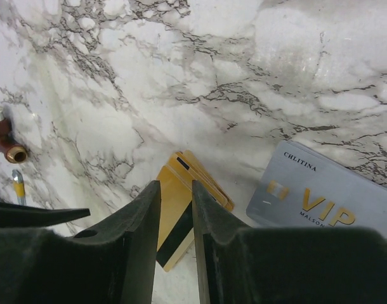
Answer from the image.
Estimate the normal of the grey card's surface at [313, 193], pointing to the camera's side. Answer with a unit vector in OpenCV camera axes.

x=-0.58, y=0.18, z=-0.80

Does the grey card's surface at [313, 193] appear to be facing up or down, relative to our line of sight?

down

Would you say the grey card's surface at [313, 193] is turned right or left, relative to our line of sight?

left

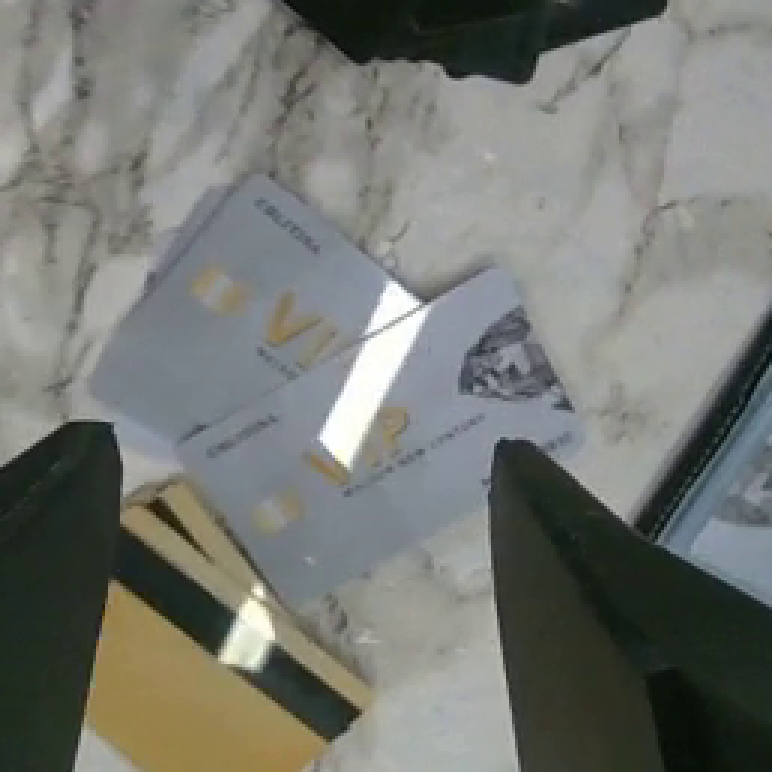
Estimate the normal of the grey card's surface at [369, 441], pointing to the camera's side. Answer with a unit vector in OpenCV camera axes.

x=0.19, y=0.35, z=-0.91

